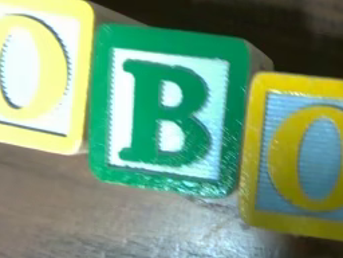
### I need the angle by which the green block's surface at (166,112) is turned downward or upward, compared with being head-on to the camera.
Downward by 1°

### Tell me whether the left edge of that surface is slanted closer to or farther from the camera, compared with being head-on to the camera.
Farther from the camera

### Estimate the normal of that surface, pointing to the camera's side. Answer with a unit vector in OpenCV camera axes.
x=-0.36, y=0.05, z=-0.93

